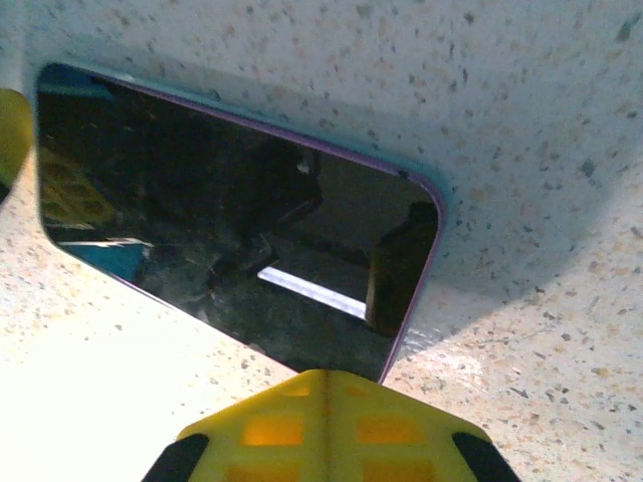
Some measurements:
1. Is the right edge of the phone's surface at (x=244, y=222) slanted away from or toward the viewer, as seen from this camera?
Toward the viewer
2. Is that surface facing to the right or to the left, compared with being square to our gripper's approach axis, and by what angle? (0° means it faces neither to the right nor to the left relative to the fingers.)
To the left by 19 degrees
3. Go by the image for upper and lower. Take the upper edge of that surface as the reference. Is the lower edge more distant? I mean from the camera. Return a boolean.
True
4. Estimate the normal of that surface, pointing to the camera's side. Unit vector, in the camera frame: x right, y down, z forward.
x=-0.33, y=0.30, z=-0.90
